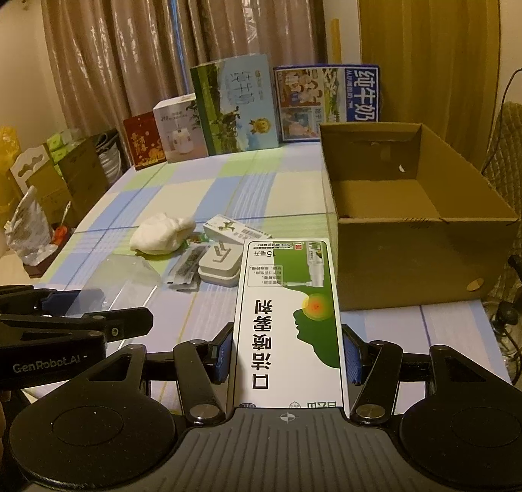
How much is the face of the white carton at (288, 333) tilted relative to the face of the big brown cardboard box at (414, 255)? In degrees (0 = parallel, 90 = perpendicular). 85 degrees.
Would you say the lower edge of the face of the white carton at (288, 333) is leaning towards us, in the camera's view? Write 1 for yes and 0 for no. 1
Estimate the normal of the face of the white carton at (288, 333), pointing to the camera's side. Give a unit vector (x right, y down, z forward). [-0.07, -0.72, -0.69]
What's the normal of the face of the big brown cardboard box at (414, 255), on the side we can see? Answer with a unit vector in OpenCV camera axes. [-0.11, 0.63, -0.77]
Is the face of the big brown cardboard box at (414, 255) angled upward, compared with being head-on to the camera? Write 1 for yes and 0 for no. 0
